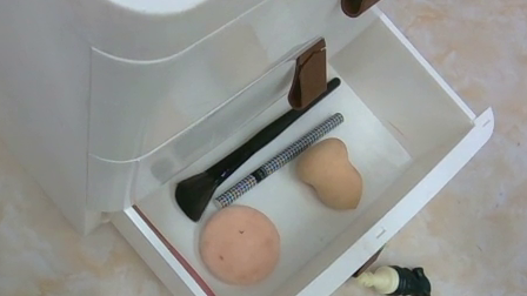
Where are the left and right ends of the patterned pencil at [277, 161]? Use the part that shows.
[217, 204] and [342, 115]

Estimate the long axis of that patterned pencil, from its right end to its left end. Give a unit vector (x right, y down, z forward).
x=-0.70, y=0.48, z=-0.53

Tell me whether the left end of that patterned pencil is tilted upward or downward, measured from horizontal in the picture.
Down

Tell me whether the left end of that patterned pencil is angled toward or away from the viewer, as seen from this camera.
Toward

